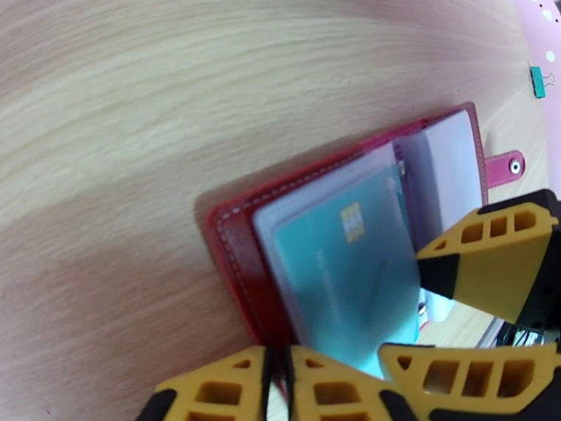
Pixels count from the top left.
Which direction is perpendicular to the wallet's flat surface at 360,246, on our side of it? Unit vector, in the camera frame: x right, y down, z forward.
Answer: (0.49, 0.06, -0.87)
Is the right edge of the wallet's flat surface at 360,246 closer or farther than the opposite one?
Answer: Farther
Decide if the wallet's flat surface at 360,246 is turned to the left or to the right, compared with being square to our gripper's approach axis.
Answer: To the right
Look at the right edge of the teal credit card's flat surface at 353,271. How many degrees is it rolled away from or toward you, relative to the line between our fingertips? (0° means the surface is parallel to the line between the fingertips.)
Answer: 26 degrees away from me
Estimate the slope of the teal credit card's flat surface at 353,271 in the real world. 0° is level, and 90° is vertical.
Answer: 3 degrees
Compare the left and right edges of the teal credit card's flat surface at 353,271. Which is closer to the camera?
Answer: The left edge
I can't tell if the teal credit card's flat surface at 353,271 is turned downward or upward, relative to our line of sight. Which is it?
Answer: Downward
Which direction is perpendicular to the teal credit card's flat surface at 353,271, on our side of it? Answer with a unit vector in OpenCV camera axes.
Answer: (0.47, 0.07, -0.88)
